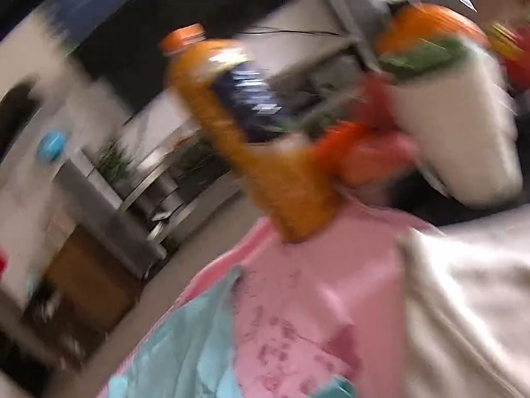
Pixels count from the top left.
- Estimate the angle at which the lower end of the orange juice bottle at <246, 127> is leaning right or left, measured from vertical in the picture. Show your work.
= Ends: lower <321, 228>; upper <175, 29>
Result: 36° right.
